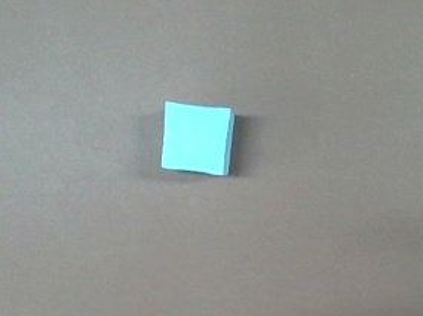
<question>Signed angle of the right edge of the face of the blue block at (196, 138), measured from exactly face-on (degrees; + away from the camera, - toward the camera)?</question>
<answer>-5</answer>
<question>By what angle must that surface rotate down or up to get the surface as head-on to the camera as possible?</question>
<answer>turn it 1° down</answer>
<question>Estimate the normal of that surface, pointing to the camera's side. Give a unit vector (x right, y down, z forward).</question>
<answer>[-0.05, 0.01, -1.00]</answer>
